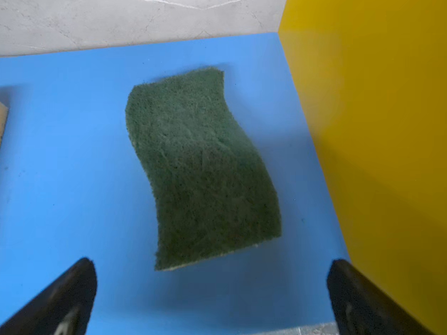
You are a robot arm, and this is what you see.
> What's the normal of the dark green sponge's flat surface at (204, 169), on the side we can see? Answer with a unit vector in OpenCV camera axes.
(0.04, -0.32, -0.95)
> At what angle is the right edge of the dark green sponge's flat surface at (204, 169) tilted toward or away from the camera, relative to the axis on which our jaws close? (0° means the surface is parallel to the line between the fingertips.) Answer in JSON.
{"direction": "none", "degrees": 0}
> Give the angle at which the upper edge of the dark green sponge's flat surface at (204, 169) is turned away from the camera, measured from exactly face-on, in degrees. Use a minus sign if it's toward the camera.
18
